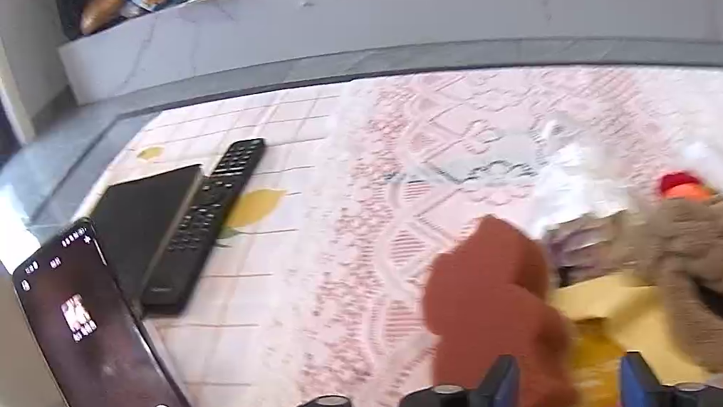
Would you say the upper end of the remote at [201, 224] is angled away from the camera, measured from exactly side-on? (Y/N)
Y

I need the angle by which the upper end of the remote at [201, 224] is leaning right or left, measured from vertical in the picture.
30° right

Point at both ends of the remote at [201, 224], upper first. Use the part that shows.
[257, 135] and [152, 316]

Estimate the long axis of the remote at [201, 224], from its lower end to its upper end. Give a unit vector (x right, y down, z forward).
x=0.22, y=-0.62, z=0.75

